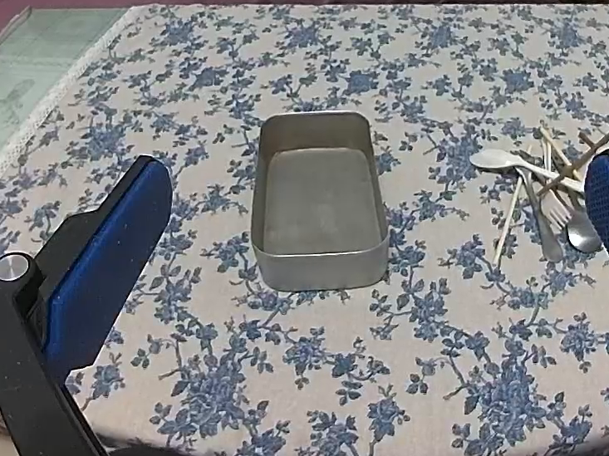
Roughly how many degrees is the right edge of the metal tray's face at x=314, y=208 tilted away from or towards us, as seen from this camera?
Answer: Towards by 5°.
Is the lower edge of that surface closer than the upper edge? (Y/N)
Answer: Y
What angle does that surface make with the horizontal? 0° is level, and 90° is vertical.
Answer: 1°.
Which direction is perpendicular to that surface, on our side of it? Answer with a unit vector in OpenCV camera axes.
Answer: [-0.08, -0.65, -0.76]
